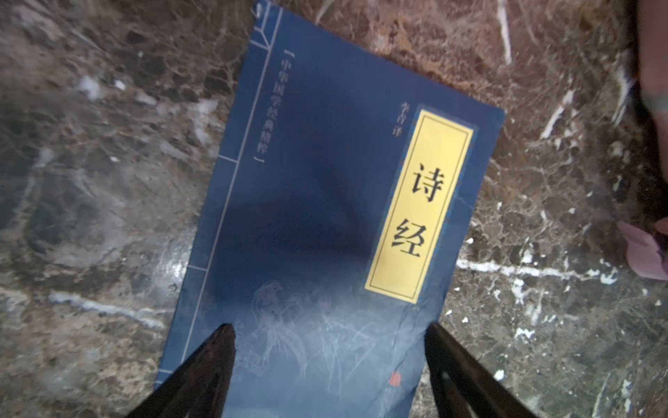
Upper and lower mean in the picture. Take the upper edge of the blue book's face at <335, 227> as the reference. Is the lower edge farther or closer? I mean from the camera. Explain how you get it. Normal (right, down, forward): [0.18, 0.13, -0.98]
Result: farther
